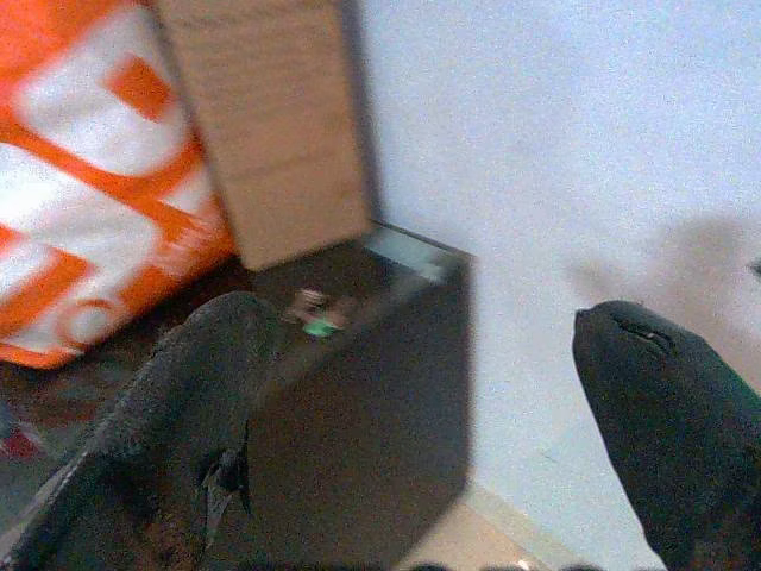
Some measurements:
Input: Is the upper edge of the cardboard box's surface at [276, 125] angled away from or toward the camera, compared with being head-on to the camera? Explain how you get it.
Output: Normal (right, down, forward): (0.48, 0.43, -0.76)
Result: toward
